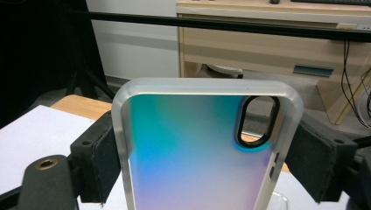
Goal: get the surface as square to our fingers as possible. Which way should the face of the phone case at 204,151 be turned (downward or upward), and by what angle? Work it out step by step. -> Normal (right, down, forward): [0.06, 0.44, -0.90]
Fingers: [-0.01, -0.31, 0.95]
Result: Turn it up by 8°
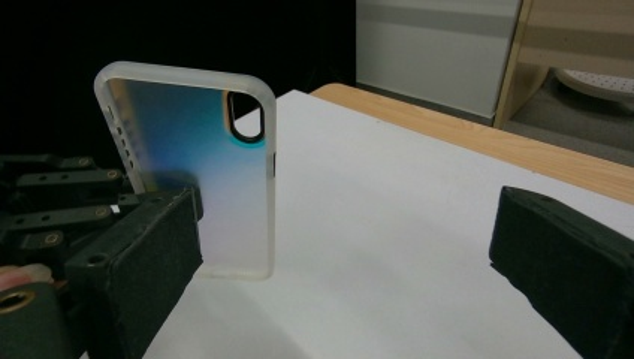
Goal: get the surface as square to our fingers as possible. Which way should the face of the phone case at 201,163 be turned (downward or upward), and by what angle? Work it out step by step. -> Normal (right, down, forward): [-0.03, 0.66, -0.75]
Fingers: [-0.01, -0.31, 0.95]
Result: Turn it up by 23°
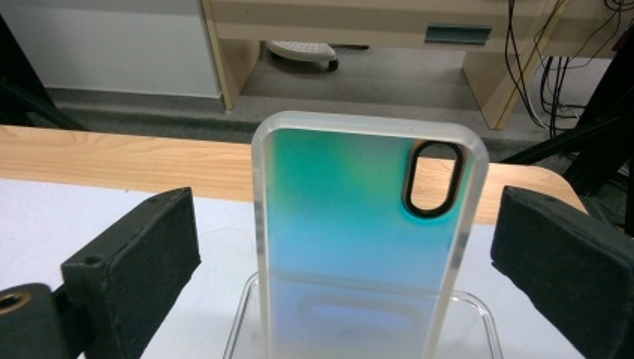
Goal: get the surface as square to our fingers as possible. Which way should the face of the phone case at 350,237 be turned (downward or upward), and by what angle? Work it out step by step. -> Normal (right, down, forward): [-0.09, 0.47, -0.88]
Fingers: [-0.01, -0.31, 0.95]
Result: Turn it up by 10°
